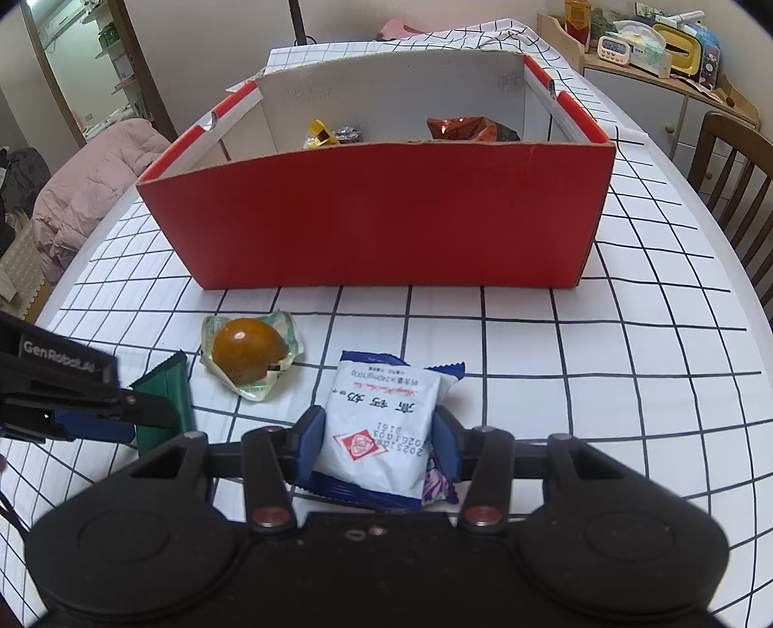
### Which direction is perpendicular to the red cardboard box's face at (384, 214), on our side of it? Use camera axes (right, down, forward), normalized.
(-0.11, 0.84, -0.53)

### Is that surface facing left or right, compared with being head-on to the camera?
Left

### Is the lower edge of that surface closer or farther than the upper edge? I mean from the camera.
Farther

